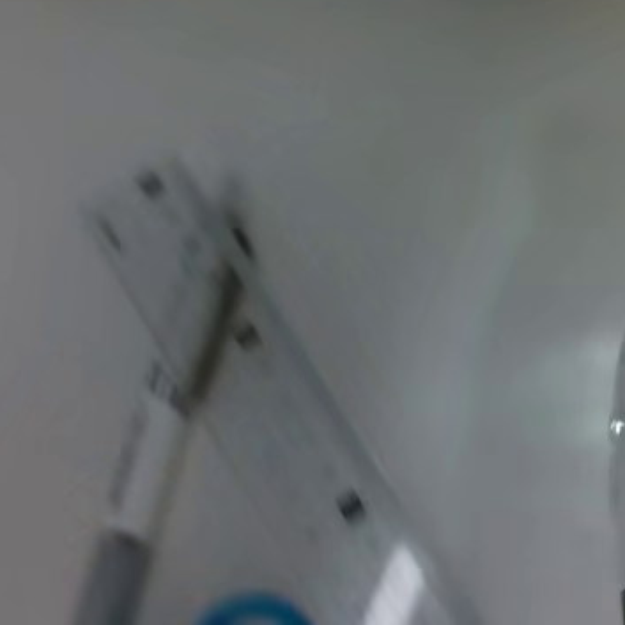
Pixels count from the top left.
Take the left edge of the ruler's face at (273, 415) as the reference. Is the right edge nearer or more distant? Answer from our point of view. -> Nearer.
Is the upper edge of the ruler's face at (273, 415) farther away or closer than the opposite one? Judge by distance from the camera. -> Farther away.
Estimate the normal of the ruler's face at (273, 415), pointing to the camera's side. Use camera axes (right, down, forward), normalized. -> [-0.33, -0.33, -0.88]
